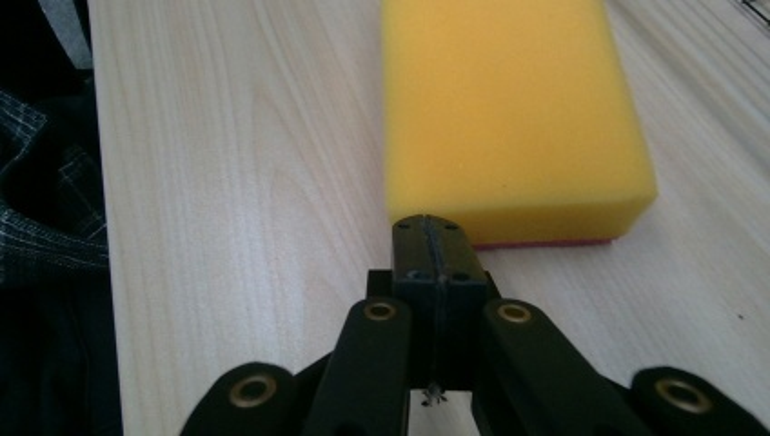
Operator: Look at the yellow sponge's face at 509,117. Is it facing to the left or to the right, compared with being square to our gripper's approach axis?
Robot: Left.
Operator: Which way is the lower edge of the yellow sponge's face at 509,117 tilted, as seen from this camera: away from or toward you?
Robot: Toward.
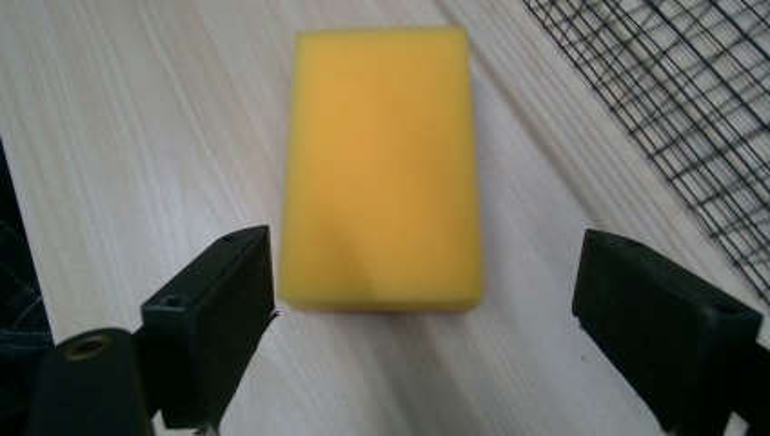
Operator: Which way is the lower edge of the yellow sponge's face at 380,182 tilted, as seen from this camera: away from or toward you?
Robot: Toward.
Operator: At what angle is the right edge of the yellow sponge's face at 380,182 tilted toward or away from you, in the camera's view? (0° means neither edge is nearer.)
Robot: 4 degrees toward.
